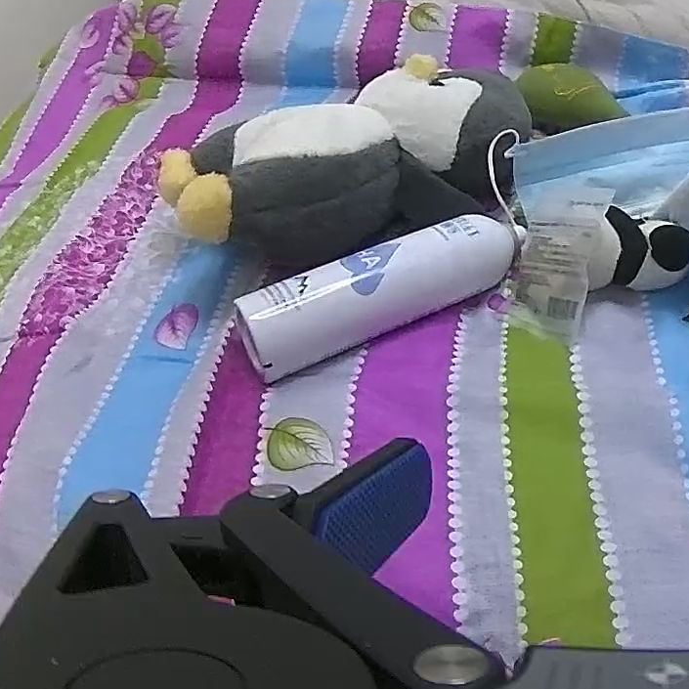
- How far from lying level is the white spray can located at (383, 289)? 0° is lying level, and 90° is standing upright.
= 4 degrees.
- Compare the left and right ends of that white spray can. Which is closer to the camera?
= Left.
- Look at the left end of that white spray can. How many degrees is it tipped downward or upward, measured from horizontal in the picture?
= Down by 22 degrees.
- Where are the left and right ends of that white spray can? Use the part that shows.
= (245, 347) and (523, 233)
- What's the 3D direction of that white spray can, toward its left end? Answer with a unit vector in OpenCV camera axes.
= [-0.88, 0.38, -0.29]
